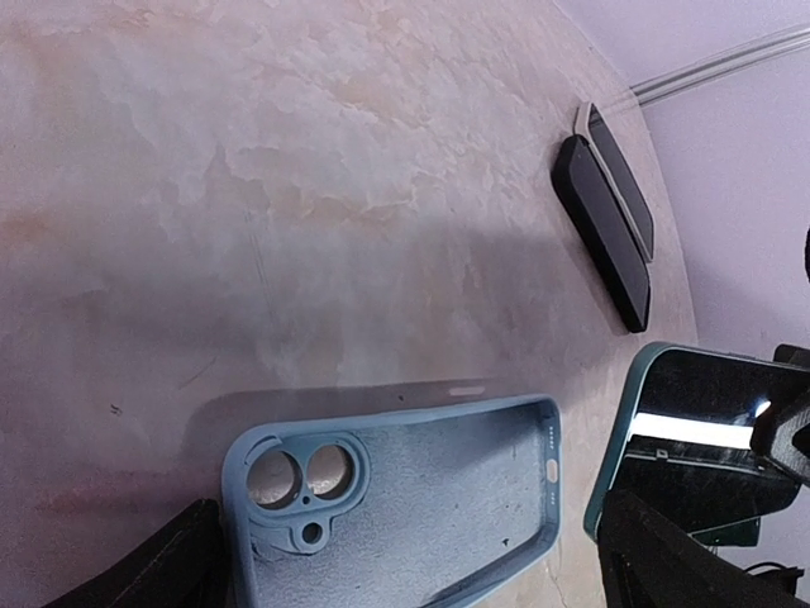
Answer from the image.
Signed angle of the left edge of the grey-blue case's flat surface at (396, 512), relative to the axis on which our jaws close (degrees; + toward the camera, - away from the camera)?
43
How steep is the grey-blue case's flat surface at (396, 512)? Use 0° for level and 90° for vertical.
1 degree
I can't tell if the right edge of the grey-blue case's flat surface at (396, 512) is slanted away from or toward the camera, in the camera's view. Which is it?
Away from the camera
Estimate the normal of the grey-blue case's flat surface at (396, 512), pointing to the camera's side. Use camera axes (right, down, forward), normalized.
[0.67, -0.18, -0.72]
